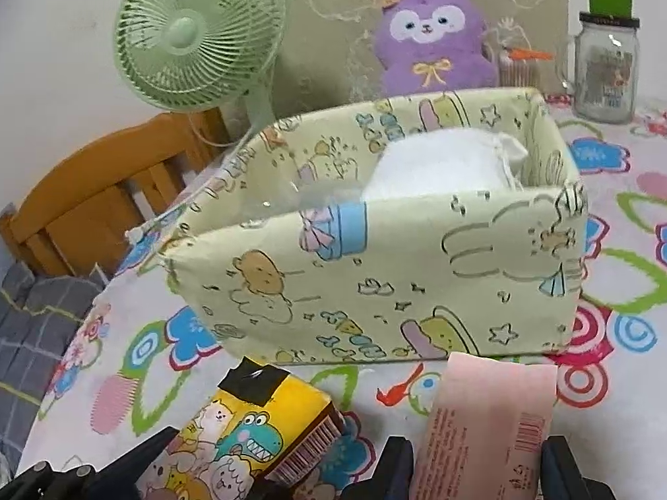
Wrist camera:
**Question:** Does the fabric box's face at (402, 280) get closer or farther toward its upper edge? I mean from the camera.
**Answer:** closer

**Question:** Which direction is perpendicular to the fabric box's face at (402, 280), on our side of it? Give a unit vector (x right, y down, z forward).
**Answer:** [-0.20, 0.63, -0.75]

